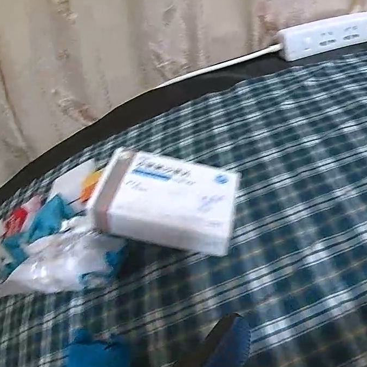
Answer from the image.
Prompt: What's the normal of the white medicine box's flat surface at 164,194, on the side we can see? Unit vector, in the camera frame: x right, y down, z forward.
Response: x=0.09, y=-0.72, z=-0.69

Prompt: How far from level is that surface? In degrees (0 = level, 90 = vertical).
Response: 29 degrees.

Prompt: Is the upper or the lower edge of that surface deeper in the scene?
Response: Upper.

